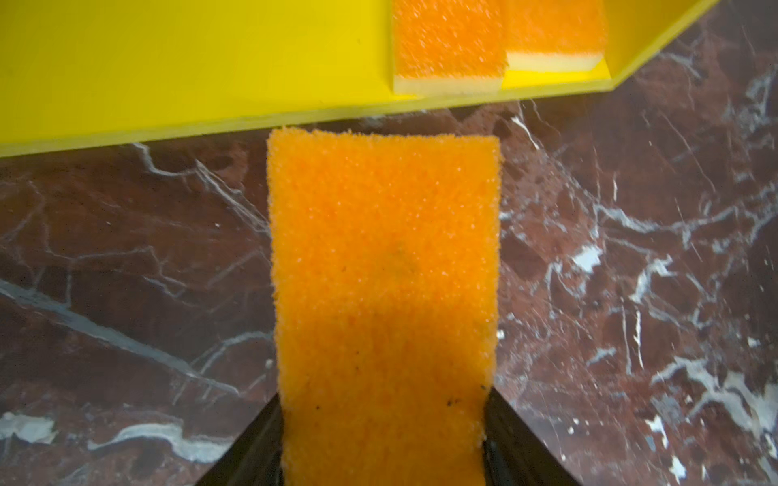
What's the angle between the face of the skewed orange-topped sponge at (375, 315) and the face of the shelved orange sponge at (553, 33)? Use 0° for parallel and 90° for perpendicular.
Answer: 9°
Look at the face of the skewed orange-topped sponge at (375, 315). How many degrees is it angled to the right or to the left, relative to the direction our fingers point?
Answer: 1° right
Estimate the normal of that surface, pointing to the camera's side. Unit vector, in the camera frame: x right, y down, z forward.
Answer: [0.04, 0.03, -1.00]
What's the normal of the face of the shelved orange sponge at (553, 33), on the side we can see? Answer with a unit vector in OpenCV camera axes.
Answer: [0.05, -0.13, -0.99]
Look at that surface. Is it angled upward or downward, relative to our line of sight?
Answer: up
